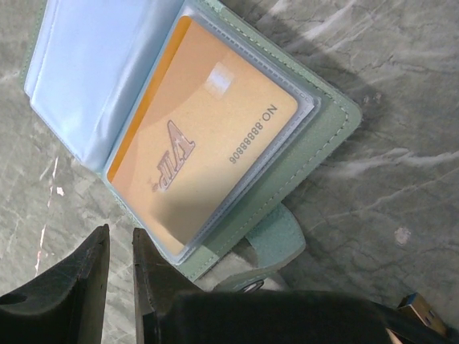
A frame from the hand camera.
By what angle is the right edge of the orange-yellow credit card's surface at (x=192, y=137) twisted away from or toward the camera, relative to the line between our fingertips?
44° toward.
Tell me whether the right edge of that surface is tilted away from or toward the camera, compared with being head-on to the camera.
Toward.
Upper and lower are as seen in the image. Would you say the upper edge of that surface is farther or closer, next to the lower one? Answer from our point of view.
Closer.
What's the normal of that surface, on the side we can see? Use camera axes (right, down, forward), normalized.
x=-0.49, y=0.21, z=-0.84
